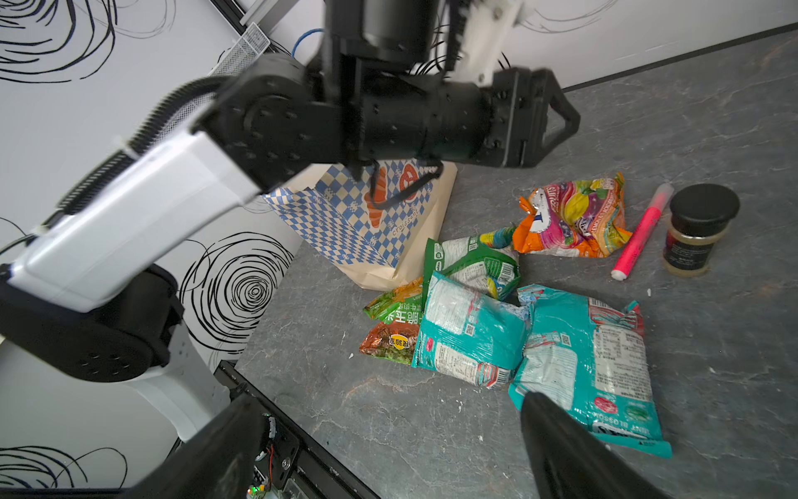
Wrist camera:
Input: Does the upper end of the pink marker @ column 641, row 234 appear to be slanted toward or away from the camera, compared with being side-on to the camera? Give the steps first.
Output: Ends: upper column 669, row 184; lower column 617, row 279
Axis, lower to upper (right, down, forward): [0.58, -0.80, 0.15]
Result: away
